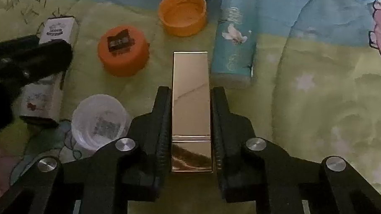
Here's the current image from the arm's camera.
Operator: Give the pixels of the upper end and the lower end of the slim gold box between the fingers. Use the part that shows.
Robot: (189, 51) and (192, 172)
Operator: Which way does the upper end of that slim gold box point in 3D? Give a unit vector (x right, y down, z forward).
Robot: [-0.02, -0.91, 0.42]
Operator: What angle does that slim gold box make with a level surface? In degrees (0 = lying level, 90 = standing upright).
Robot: 3°
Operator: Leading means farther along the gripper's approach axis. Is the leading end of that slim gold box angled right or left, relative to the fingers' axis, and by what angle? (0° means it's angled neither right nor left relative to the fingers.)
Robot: 2° left
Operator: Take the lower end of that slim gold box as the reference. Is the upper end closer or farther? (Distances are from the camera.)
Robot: farther
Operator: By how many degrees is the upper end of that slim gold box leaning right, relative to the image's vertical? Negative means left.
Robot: -1
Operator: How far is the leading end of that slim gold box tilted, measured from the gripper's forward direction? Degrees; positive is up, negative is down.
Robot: 33
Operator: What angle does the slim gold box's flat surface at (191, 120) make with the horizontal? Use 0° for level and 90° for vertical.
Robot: 7°
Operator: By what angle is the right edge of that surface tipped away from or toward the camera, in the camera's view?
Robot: 0°
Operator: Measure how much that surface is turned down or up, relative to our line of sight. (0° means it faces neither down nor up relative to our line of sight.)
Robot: 21° up
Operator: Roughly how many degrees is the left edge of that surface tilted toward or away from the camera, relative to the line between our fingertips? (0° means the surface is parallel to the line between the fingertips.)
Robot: 0°
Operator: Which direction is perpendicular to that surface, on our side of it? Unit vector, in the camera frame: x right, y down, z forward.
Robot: [0.00, -0.41, -0.91]
